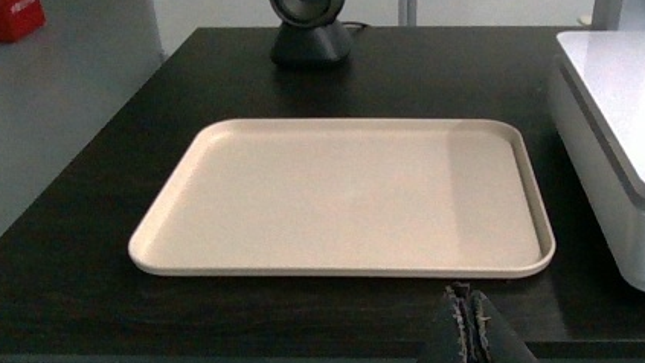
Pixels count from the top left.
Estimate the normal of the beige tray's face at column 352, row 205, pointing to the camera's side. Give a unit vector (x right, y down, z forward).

x=-0.09, y=-0.83, z=-0.54

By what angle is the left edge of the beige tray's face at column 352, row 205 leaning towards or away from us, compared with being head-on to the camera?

Away from us by 7 deg

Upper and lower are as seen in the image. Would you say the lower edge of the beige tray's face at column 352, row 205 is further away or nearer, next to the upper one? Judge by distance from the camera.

Nearer

